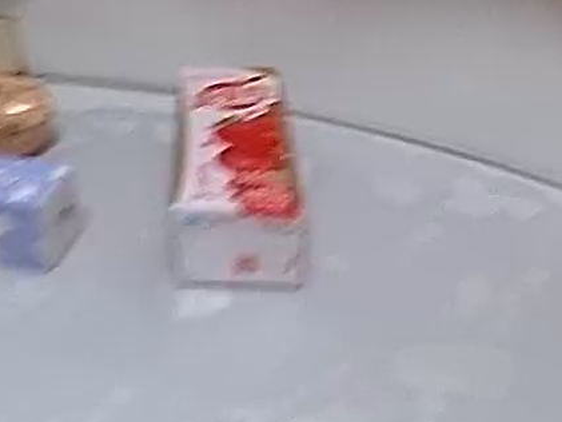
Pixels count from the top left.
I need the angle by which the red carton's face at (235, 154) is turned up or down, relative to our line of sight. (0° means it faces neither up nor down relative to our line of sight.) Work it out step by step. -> Normal (right, down, forward): x=0.05, y=-0.82, z=-0.57
Result: 59 degrees up
